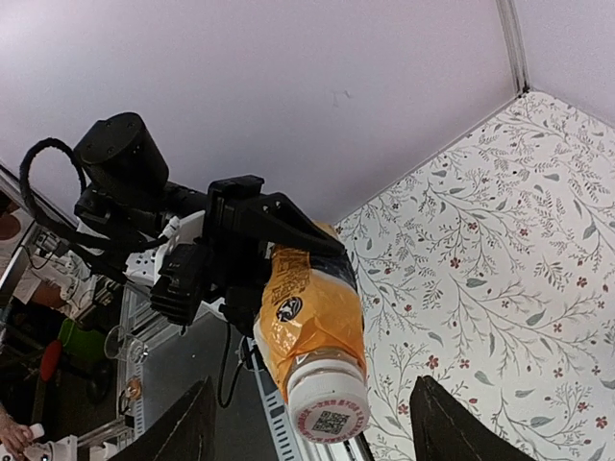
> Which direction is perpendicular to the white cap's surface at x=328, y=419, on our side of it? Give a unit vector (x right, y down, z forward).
[0.03, 0.23, -0.97]
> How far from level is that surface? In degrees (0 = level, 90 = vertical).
61°
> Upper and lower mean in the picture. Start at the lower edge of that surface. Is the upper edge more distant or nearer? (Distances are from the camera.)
nearer
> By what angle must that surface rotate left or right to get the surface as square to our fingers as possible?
turn it left by 2°
